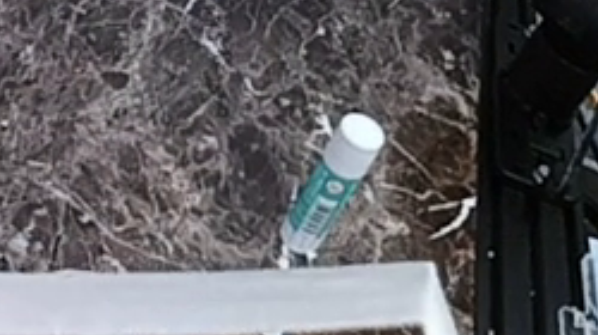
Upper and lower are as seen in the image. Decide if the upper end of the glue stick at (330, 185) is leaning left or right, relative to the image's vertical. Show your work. Ends: upper (370, 118); lower (291, 252)
Result: right
